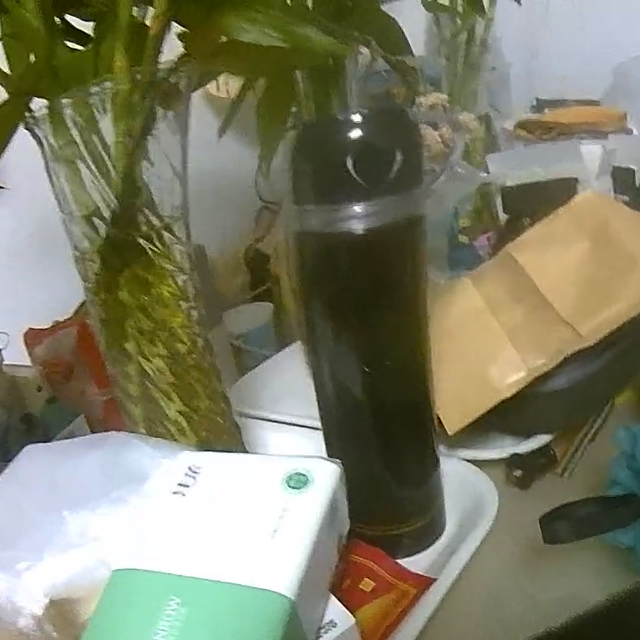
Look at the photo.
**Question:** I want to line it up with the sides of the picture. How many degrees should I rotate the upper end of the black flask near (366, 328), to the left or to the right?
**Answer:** turn it 6 deg right

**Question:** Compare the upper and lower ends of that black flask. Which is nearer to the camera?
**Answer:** upper

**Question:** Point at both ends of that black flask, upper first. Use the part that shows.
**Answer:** (350, 99) and (401, 559)

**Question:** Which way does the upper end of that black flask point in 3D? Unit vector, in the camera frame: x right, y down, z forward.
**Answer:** (-0.16, -0.94, -0.30)

